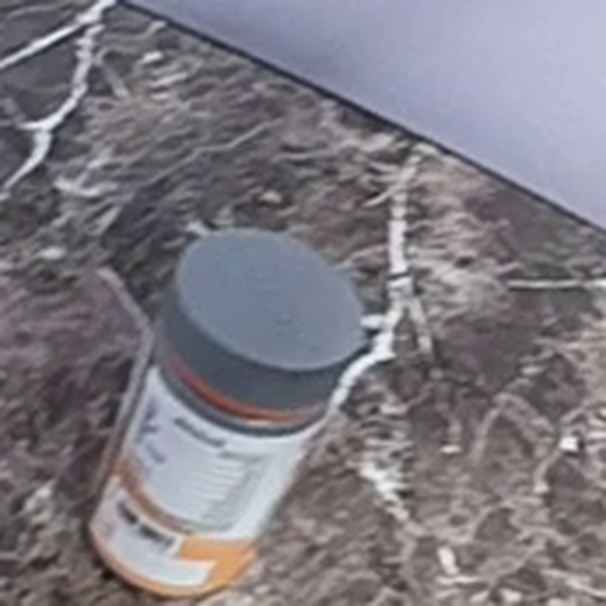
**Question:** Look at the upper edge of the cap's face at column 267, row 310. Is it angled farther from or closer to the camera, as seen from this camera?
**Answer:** farther

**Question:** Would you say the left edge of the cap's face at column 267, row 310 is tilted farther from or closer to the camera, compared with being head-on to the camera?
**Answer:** closer

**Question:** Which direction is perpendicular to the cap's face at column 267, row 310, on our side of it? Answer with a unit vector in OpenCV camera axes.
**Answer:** x=0.33, y=-0.68, z=-0.65

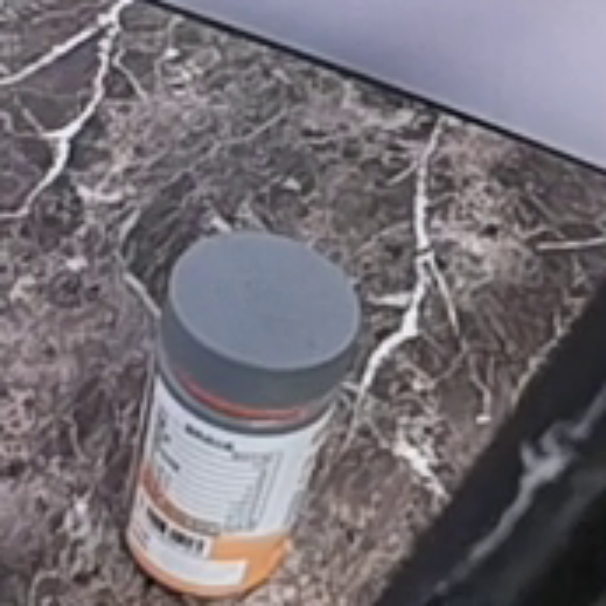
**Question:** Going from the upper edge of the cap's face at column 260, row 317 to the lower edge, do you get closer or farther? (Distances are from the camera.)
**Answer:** closer

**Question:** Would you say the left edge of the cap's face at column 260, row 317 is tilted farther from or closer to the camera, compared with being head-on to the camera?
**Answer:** closer

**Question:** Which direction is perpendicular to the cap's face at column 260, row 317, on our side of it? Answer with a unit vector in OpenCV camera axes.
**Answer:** x=0.22, y=-0.69, z=-0.69

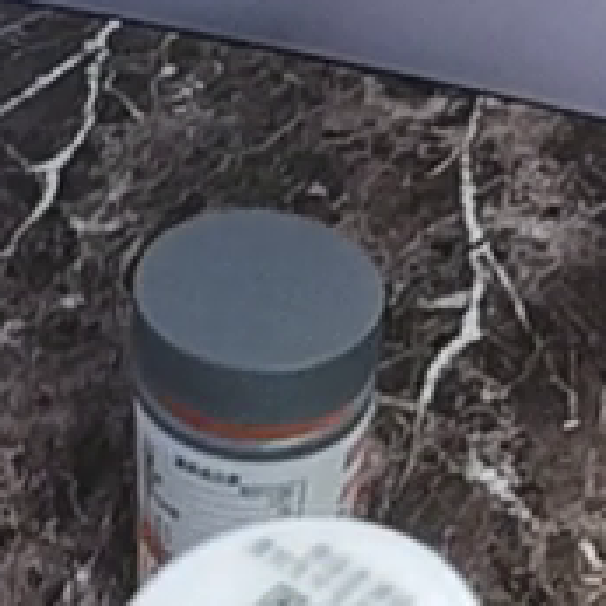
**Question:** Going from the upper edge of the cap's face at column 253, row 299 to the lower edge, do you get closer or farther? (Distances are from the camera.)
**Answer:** closer

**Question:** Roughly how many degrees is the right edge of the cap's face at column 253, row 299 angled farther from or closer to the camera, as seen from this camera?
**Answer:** 4 degrees farther

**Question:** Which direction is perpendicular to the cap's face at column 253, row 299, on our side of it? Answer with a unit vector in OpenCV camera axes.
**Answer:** x=0.08, y=-0.75, z=-0.66

